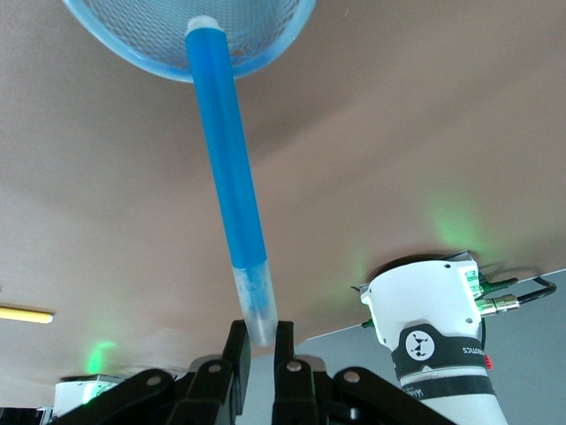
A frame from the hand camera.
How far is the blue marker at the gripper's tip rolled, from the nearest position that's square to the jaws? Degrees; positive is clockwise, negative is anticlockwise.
-9

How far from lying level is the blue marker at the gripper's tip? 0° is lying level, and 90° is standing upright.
39 degrees

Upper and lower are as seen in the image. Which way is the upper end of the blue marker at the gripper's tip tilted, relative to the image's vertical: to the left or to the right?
left

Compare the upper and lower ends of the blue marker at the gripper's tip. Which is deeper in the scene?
lower

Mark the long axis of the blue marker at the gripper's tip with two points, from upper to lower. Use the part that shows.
column 202, row 16 and column 267, row 345

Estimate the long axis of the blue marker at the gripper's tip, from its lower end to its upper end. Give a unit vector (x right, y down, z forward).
x=-0.16, y=-0.95, z=-0.26

